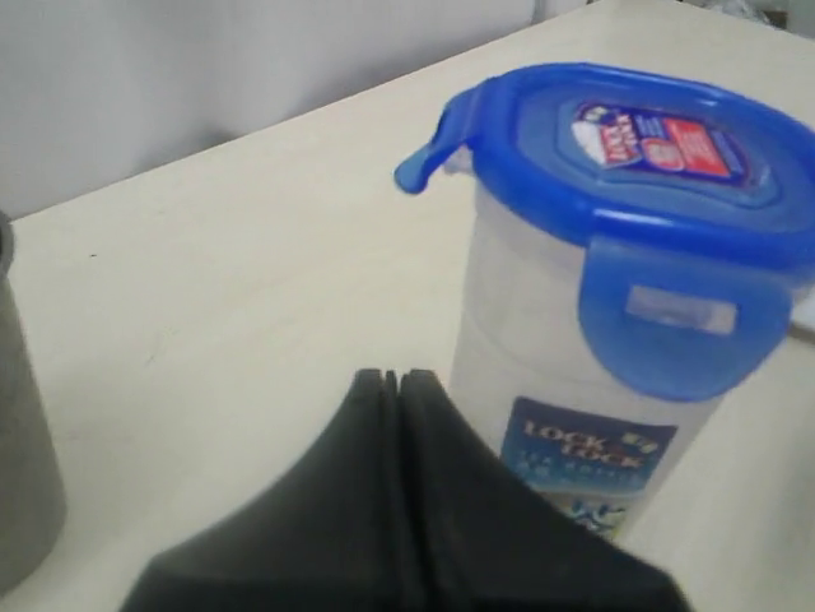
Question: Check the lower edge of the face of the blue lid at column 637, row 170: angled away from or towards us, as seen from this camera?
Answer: Towards

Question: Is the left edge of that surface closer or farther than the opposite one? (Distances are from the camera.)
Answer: Closer

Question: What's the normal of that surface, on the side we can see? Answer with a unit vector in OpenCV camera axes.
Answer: x=0.12, y=-0.75, z=-0.65

